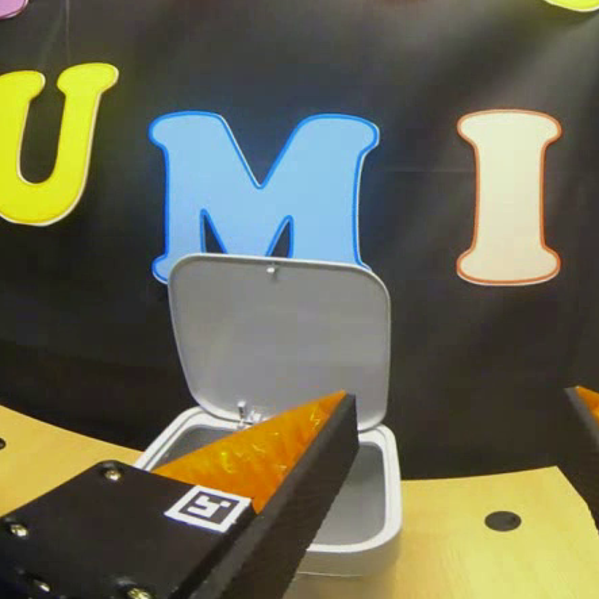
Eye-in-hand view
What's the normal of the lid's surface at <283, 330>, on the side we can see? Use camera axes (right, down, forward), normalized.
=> [-0.13, 0.49, -0.87]
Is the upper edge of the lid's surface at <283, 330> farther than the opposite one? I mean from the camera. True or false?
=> false
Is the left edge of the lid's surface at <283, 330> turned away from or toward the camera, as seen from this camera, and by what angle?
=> 11° away
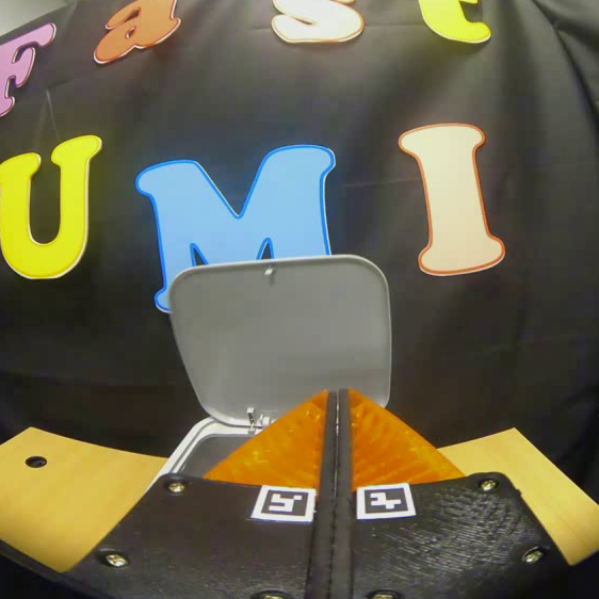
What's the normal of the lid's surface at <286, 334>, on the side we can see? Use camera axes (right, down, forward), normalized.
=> [0.00, 0.42, -0.91]
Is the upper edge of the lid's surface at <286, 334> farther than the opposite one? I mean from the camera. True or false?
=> false
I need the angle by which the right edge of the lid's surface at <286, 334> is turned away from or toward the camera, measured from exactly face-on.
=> 2° toward
